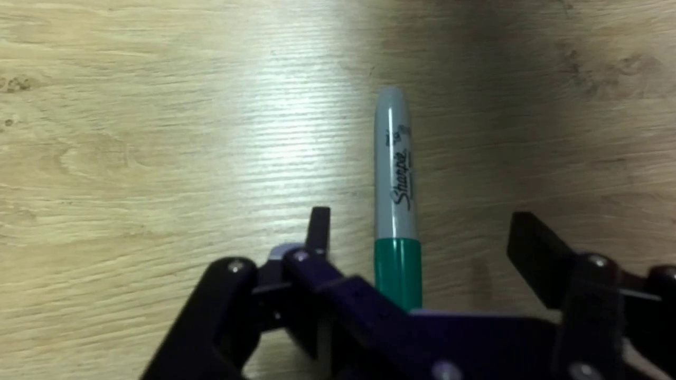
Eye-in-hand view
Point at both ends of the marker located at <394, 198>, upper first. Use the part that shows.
<390, 86> and <399, 310>
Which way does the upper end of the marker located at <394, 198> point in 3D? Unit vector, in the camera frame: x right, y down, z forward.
[0.01, -0.95, 0.31]
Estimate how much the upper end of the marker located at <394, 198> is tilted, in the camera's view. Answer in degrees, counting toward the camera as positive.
-18
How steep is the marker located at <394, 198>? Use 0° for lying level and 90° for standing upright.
0°.
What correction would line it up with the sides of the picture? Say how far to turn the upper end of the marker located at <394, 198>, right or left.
Turn it 2° right.
